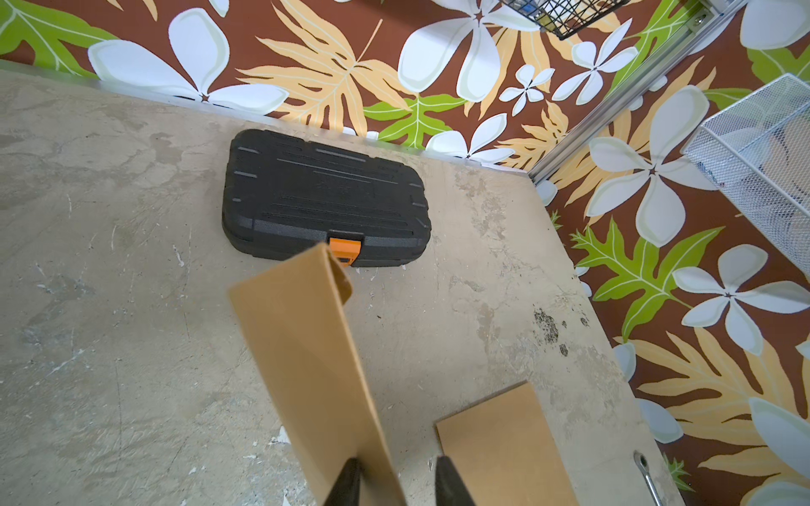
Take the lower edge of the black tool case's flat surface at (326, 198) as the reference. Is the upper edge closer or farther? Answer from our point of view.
Farther.
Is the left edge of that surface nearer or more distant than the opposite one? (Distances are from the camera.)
Nearer.
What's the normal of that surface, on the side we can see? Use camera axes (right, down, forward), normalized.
(0.42, -0.45, -0.79)
